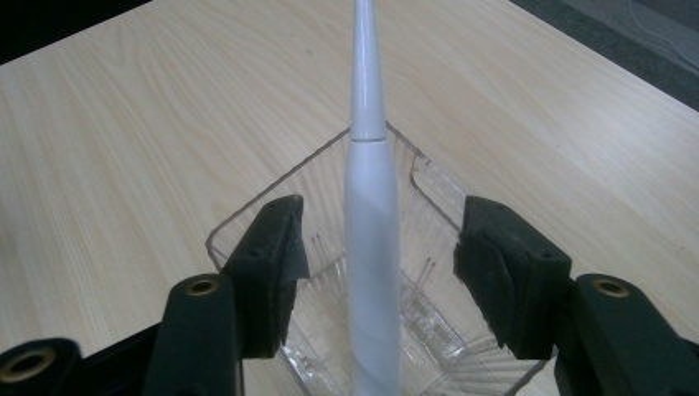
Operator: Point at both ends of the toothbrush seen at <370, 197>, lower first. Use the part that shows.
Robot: <378, 395> and <363, 0>
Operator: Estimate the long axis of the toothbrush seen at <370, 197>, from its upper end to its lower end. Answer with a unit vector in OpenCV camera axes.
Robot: (0.05, 0.98, 0.19)
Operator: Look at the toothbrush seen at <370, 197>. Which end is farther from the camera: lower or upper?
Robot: The lower end
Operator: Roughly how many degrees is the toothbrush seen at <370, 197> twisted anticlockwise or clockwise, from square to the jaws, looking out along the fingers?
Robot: 3 degrees anticlockwise
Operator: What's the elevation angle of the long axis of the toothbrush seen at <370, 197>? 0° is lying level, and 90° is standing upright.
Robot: 39 degrees
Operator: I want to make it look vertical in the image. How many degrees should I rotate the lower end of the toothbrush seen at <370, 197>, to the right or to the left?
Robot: Turn it 2 degrees to the left
